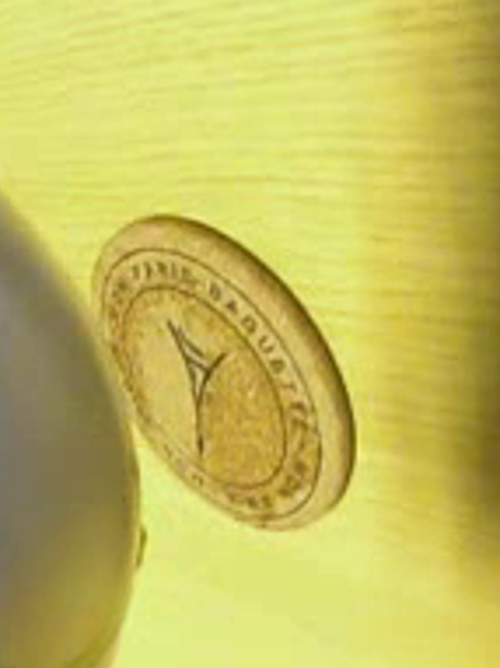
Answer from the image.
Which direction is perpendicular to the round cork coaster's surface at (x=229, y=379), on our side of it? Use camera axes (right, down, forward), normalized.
(-0.64, 0.47, -0.61)
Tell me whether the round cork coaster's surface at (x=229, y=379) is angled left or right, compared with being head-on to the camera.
Left
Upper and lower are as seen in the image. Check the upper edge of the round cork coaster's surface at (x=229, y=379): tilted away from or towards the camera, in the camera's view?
Towards the camera
